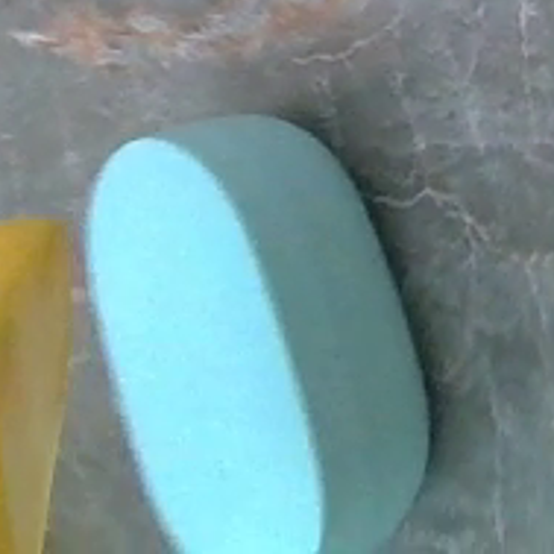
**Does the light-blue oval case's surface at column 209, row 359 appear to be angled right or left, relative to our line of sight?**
Left.

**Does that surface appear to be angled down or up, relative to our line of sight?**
Down.

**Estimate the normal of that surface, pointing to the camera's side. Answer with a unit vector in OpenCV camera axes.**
x=-0.74, y=0.29, z=-0.61

